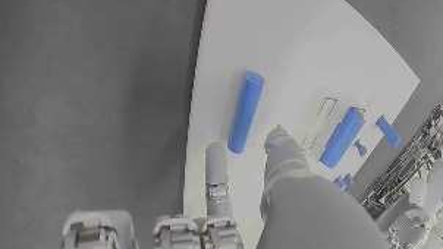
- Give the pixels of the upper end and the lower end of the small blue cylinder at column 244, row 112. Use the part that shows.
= column 255, row 73 and column 234, row 152
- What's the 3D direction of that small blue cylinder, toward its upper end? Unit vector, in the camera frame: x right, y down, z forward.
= x=0.19, y=-0.80, z=-0.56
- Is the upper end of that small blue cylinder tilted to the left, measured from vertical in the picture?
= No.
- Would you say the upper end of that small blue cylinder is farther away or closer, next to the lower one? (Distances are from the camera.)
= Closer.
